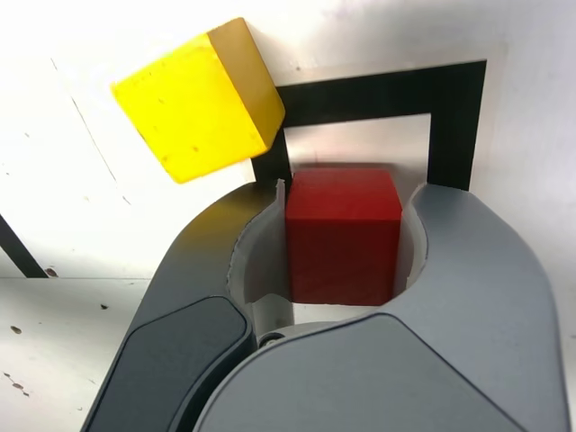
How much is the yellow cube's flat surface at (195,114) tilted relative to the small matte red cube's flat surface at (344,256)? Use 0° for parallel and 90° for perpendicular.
9 degrees
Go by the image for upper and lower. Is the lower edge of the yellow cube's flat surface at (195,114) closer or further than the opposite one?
further
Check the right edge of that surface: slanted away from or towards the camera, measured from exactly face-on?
towards
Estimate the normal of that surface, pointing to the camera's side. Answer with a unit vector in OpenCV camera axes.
[-0.13, 0.57, -0.81]
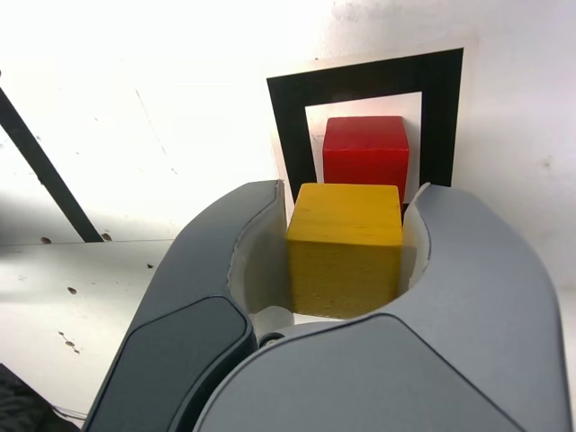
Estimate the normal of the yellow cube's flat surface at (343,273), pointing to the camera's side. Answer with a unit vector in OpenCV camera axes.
[-0.23, 0.47, -0.85]
